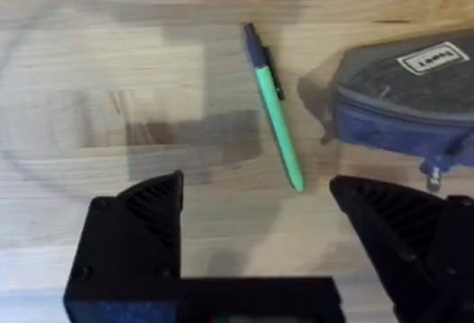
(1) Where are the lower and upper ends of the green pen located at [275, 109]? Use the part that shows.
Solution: [299, 192] and [250, 22]
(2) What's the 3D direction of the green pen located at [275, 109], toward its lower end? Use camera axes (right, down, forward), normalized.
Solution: x=0.30, y=0.90, z=0.32
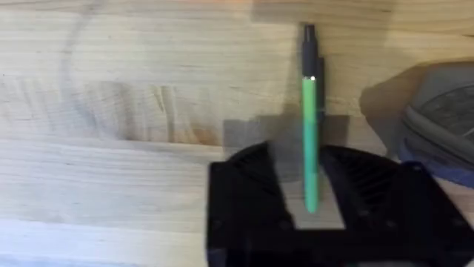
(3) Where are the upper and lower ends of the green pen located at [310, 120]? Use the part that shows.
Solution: [310, 24] and [311, 212]
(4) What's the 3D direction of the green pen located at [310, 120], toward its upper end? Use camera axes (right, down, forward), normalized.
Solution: x=-0.10, y=-0.94, z=-0.33
